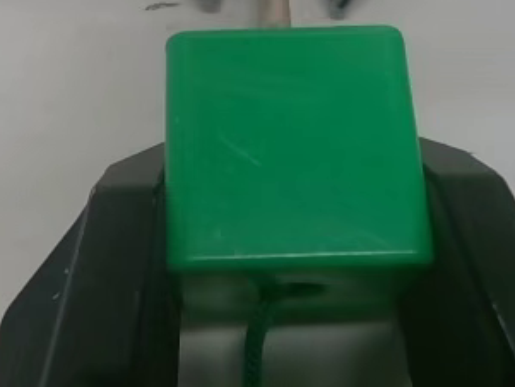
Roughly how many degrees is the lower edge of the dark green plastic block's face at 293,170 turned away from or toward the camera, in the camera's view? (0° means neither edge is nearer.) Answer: toward by 19 degrees
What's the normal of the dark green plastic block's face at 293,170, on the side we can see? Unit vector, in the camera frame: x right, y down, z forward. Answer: [-0.02, -0.30, -0.95]
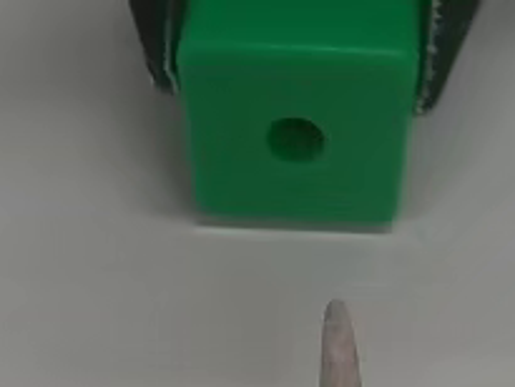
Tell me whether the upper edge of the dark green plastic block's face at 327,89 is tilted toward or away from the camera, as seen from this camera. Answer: toward
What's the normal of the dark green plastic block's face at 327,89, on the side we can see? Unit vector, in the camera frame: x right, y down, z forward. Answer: [-0.10, 0.69, -0.71]
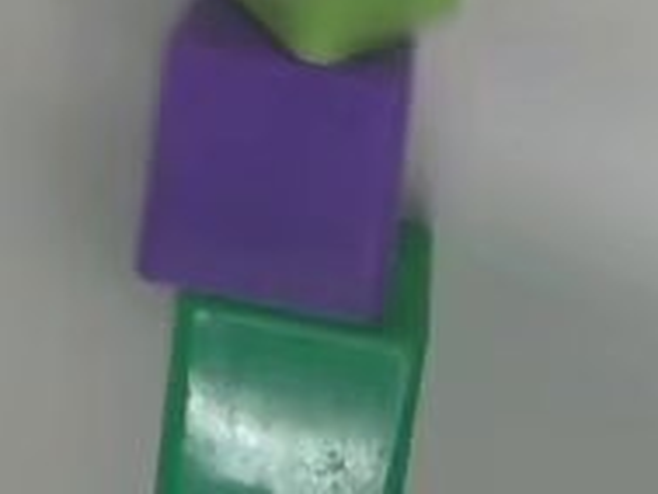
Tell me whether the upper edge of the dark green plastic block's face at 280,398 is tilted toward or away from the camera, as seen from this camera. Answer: toward
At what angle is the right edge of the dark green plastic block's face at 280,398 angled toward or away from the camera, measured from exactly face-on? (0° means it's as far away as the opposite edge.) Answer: toward by 8 degrees
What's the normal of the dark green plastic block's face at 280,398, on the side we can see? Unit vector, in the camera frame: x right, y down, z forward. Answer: [-0.09, 0.45, -0.89]
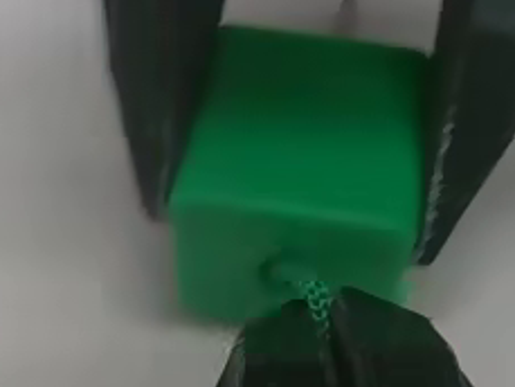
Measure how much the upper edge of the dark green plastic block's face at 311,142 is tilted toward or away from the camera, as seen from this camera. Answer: away by 42 degrees
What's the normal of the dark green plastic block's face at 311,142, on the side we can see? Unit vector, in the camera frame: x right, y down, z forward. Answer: [0.02, -0.62, -0.78]
